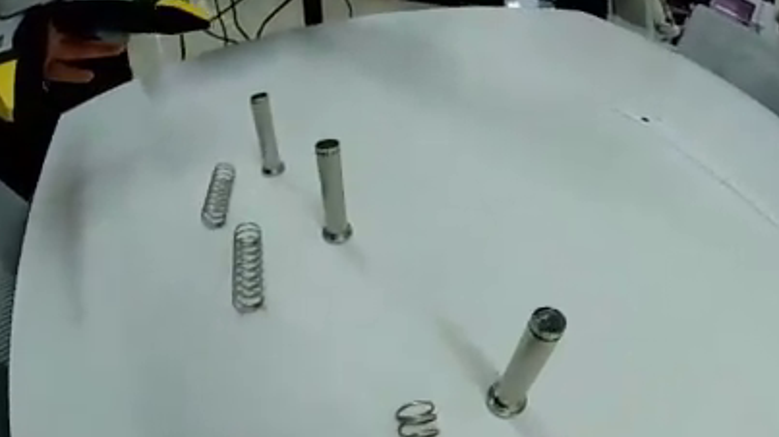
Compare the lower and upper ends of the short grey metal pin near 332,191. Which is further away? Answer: Lower.
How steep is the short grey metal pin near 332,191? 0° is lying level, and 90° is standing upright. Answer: 89 degrees.
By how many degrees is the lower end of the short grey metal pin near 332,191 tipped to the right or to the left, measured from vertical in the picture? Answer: 6 degrees right.
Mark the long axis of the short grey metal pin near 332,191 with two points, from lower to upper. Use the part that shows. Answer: 338,243 and 327,139
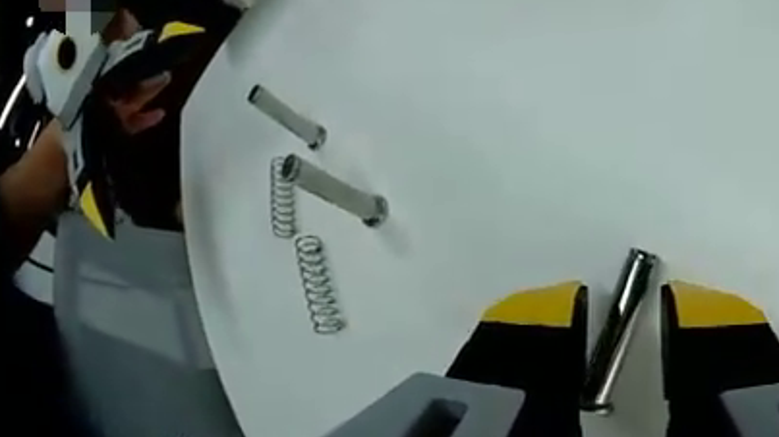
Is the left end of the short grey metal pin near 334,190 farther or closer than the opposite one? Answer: Closer.
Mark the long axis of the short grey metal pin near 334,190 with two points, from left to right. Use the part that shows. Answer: 283,163 and 386,215
